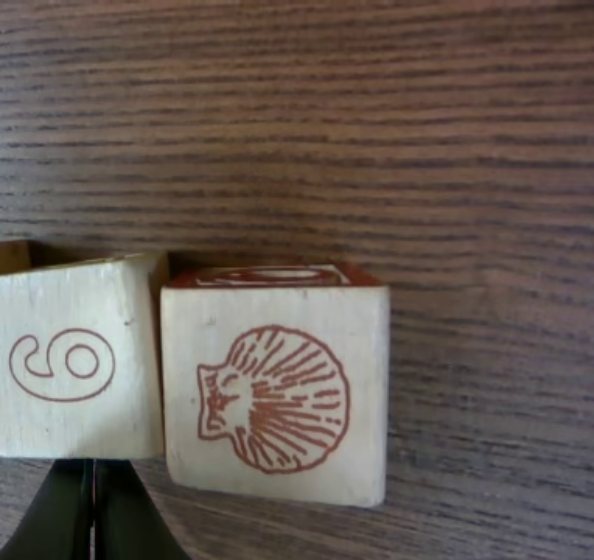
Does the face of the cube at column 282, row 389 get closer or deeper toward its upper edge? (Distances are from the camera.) Closer
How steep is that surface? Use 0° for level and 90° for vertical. 1 degree
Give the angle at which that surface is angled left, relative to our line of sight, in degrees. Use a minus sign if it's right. -2
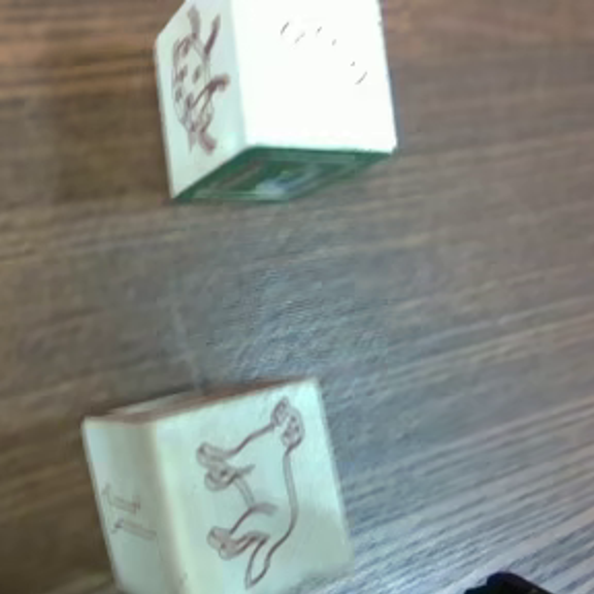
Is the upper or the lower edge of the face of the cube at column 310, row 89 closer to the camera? Lower
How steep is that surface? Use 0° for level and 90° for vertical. 1 degree
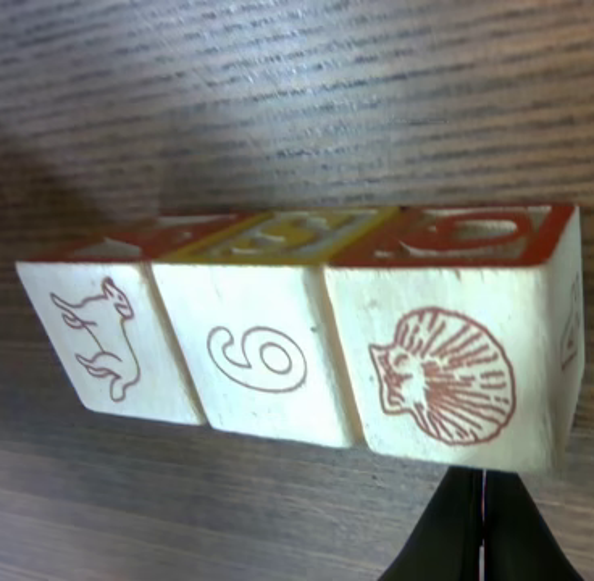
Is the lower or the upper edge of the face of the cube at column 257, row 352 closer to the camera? Upper
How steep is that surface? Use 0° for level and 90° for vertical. 0 degrees
